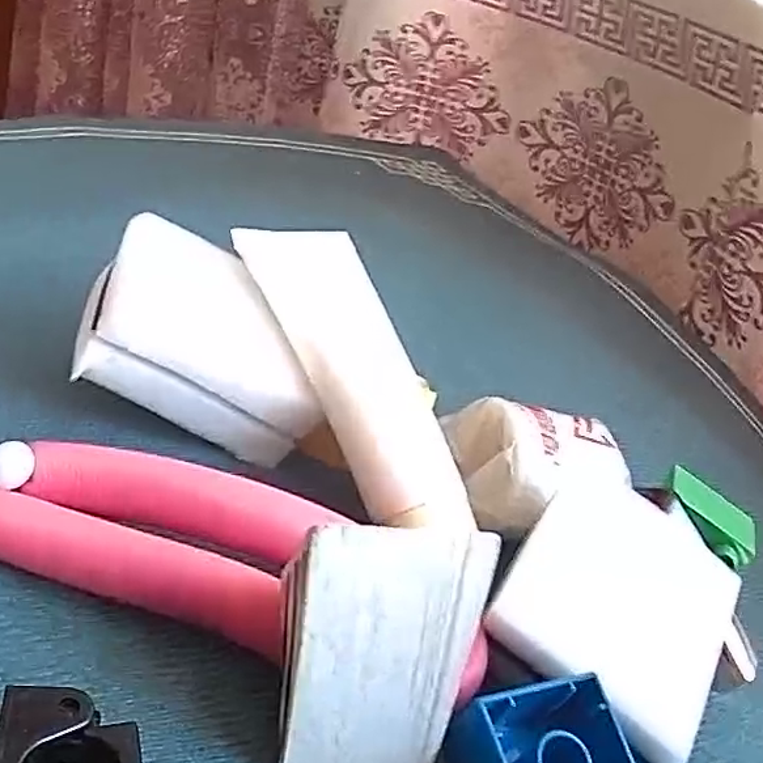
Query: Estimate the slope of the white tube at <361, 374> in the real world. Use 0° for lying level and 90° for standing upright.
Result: 24°
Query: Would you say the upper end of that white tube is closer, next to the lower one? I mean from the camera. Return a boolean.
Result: false
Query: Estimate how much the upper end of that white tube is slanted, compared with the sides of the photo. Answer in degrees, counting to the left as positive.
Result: 24
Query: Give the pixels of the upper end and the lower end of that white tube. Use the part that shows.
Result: <278, 207> and <431, 547>
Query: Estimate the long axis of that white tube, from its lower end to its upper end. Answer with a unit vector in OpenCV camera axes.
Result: (-0.36, -0.84, 0.41)
